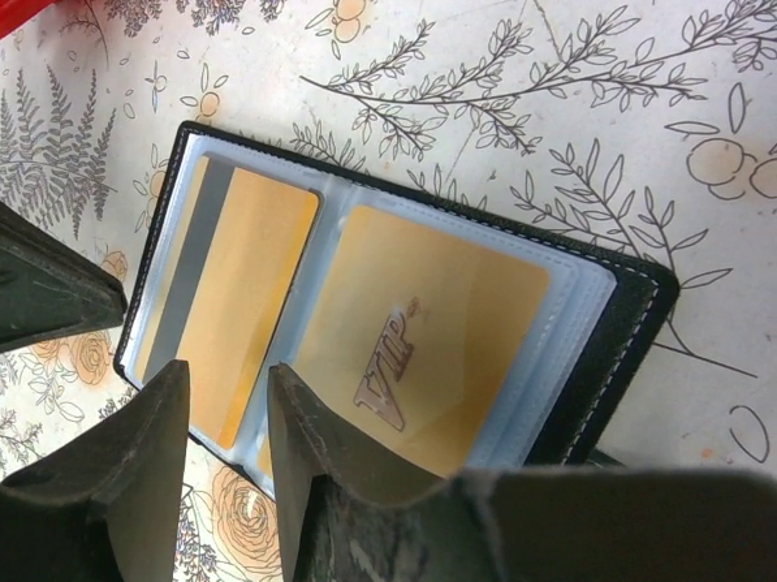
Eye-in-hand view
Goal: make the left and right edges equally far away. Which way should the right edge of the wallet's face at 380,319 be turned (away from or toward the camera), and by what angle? Turn it away from the camera by 25°.
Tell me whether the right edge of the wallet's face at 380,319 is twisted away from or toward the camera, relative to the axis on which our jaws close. Toward.
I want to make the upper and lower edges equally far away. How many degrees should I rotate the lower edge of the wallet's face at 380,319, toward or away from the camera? Turn it away from the camera by 2°.
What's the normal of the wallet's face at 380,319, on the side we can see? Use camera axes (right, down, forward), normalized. [-0.41, -0.07, -0.91]
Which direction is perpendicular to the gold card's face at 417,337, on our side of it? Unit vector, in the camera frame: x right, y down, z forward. [-0.42, -0.07, -0.90]
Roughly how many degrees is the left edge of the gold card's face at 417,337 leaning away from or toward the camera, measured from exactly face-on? Away by 22°.
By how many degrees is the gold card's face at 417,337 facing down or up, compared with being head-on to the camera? 0°.
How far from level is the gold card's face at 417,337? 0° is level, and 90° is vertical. 1°.
